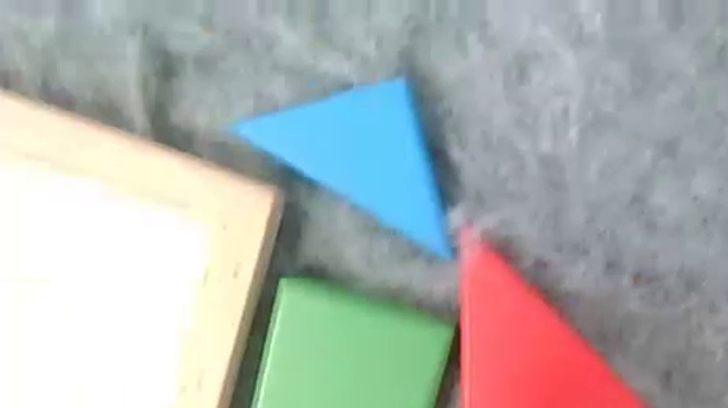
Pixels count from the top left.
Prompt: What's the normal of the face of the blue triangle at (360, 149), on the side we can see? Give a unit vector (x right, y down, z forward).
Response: x=-0.16, y=0.08, z=-0.98

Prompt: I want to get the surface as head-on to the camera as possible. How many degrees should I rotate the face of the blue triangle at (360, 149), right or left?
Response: turn it 10° right

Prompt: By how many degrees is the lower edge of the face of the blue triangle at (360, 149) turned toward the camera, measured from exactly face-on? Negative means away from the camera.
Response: -1

